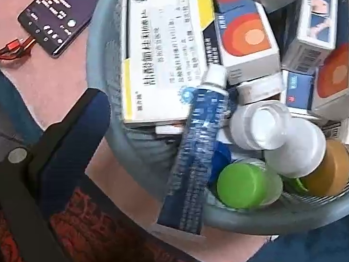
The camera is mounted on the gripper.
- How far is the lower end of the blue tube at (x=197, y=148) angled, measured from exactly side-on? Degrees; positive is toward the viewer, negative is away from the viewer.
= 4
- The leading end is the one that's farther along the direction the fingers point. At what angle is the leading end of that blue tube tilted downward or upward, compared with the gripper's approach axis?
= up by 42°
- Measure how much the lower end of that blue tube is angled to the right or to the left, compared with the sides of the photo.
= left by 14°
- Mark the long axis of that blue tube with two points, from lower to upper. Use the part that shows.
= (x=177, y=230) and (x=218, y=63)
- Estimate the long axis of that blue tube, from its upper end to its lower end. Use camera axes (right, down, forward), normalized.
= x=-0.26, y=0.96, z=-0.10
